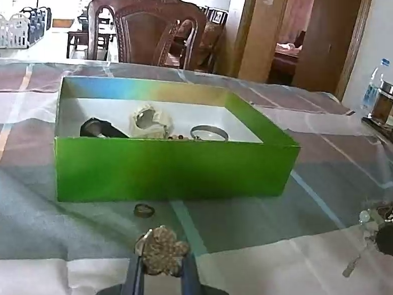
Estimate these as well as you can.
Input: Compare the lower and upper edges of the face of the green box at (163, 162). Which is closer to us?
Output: The upper edge.
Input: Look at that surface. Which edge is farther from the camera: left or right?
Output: The right edge.
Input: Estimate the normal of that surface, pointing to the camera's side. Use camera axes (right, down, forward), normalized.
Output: [0.34, 0.51, -0.79]
